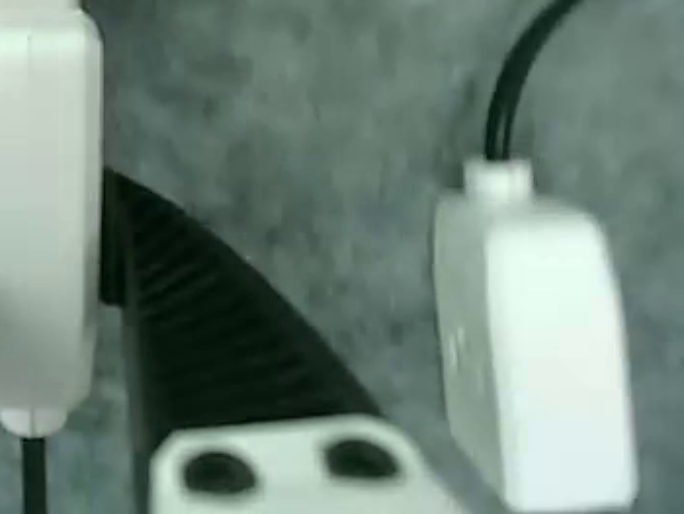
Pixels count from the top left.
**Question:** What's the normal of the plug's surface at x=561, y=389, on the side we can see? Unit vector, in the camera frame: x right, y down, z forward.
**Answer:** x=0.31, y=0.10, z=-0.95

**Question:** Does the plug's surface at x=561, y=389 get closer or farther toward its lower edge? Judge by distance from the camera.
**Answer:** Farther

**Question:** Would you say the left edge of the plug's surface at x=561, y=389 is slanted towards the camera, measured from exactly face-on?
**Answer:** Yep

